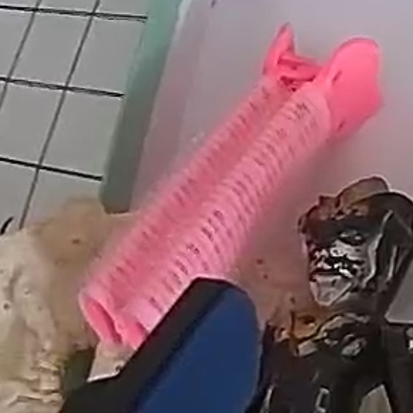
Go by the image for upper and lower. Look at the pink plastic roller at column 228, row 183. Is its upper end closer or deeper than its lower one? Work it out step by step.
Ends: upper column 370, row 38; lower column 93, row 331
Axis, lower to upper (right, down, forward): x=0.60, y=-0.62, z=0.50
Result: deeper
